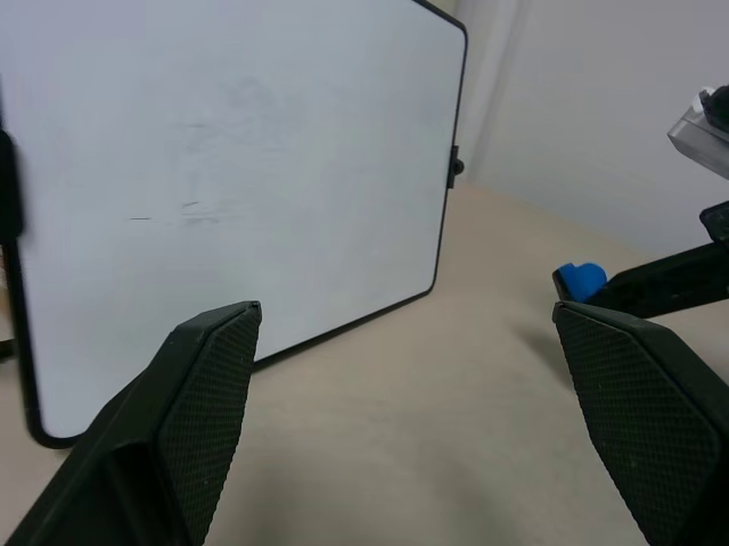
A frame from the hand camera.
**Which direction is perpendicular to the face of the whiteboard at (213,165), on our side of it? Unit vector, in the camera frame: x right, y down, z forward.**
x=0.77, y=0.25, z=-0.58

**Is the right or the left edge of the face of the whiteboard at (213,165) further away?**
The right edge

